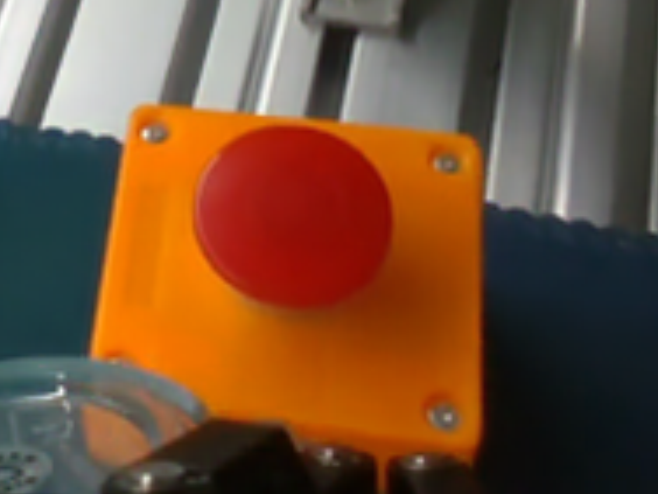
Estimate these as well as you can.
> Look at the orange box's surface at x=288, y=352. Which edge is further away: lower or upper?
the upper edge
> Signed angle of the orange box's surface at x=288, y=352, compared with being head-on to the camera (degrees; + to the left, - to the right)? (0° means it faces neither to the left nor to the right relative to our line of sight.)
-2
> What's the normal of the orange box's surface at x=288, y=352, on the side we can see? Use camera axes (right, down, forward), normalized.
(0.05, -0.47, -0.88)
